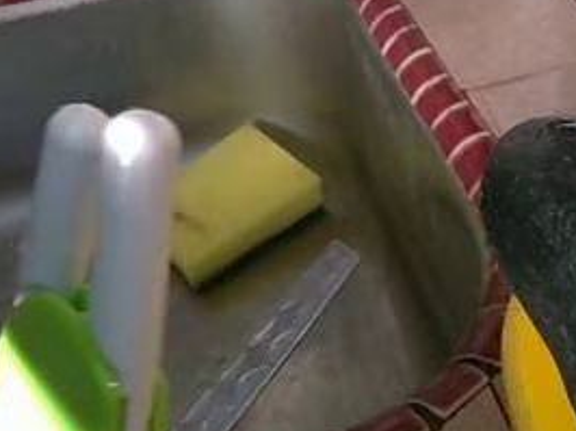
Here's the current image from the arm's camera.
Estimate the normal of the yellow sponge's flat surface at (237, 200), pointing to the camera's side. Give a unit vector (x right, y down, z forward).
[-0.14, -0.59, -0.80]
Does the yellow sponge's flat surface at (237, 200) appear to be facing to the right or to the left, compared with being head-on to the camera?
Left
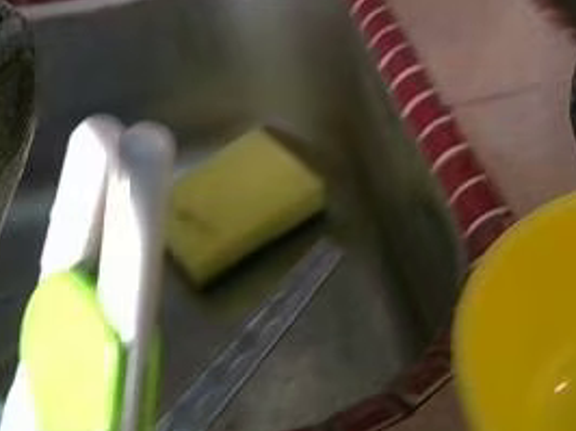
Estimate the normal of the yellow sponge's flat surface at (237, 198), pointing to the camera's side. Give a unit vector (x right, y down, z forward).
[-0.13, -0.61, -0.78]
